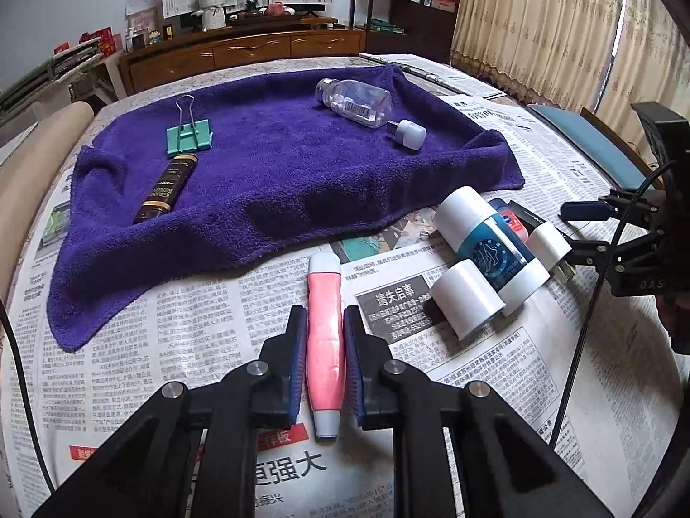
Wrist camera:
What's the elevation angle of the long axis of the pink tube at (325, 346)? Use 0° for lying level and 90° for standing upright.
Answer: 3°
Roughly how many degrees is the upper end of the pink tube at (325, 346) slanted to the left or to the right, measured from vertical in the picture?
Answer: left by 1°
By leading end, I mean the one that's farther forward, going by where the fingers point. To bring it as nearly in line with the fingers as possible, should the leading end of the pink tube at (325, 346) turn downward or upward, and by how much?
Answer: turn it down by 39°
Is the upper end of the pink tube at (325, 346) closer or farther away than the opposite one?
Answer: farther away
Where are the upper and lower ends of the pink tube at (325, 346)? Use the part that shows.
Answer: (324, 252) and (325, 438)
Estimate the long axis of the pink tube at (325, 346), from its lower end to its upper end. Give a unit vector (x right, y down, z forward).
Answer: [-0.05, -0.85, 0.53]
